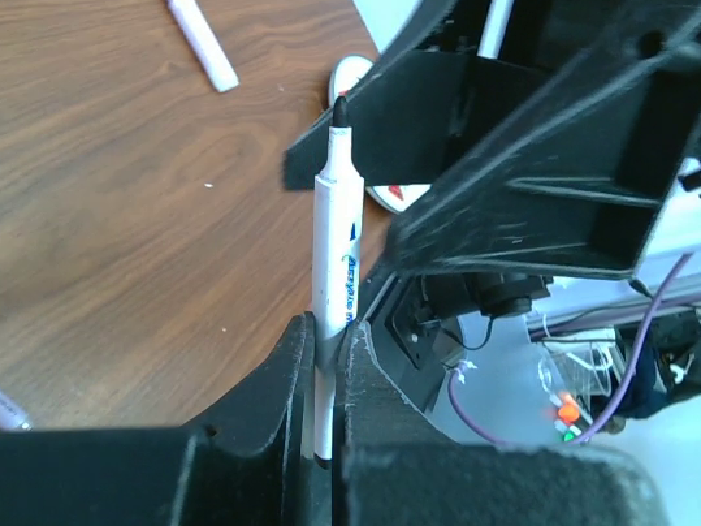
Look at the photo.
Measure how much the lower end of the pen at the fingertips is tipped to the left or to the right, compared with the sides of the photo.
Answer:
4° to the left
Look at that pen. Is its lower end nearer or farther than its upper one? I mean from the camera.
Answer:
farther
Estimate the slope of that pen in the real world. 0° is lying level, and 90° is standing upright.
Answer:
30°
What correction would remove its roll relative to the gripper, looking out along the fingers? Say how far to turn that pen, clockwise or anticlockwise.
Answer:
turn it 5° anticlockwise
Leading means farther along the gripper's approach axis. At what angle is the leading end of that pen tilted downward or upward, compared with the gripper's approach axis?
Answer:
57° upward
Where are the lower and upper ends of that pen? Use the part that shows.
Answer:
<320, 460> and <346, 97>
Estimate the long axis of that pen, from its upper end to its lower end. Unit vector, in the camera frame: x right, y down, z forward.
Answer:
[-0.08, 0.95, 0.31]
